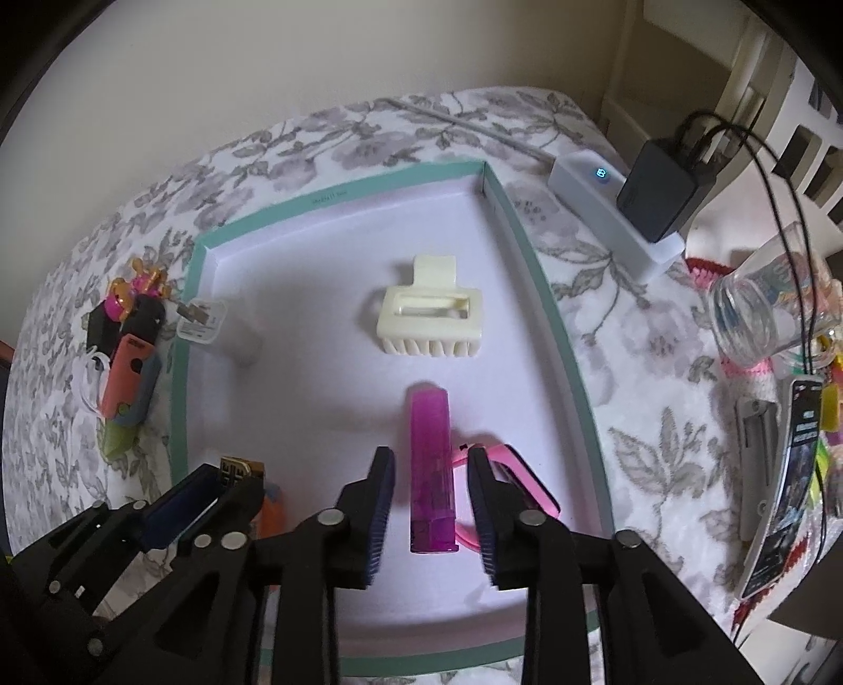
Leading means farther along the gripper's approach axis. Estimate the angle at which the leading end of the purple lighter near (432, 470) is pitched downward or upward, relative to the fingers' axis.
up by 38 deg
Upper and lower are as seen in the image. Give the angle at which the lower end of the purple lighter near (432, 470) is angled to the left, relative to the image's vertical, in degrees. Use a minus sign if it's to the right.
-3
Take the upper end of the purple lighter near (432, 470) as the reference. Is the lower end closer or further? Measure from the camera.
closer
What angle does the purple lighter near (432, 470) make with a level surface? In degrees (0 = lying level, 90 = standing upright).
20 deg
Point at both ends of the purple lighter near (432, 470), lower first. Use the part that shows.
(436, 552) and (428, 388)
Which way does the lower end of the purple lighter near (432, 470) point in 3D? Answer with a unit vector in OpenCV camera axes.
x=0.02, y=0.74, z=-0.67
